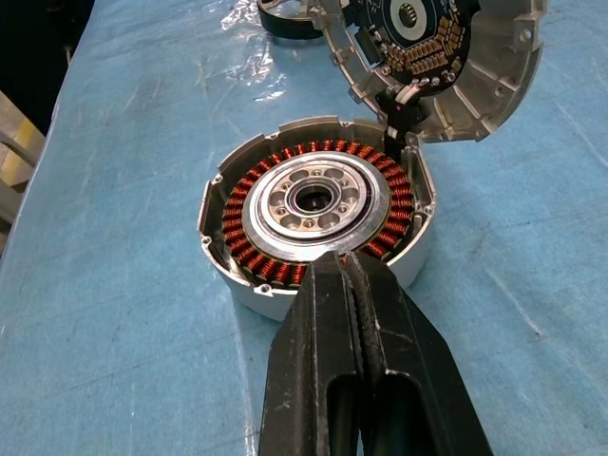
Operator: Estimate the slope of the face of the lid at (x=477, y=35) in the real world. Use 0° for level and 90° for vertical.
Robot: 81 degrees
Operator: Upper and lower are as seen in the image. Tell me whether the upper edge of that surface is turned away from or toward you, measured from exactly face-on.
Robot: toward
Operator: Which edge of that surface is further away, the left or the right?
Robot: left
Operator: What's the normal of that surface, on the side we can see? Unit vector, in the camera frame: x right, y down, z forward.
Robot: (-0.83, 0.44, -0.35)
